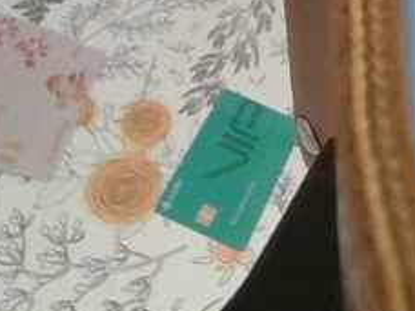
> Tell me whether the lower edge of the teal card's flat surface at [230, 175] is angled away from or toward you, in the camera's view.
toward
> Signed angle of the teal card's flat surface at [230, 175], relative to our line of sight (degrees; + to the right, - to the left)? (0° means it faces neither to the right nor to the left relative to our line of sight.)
6
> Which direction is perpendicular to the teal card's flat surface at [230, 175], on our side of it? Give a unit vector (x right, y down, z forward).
[0.08, -0.44, -0.89]
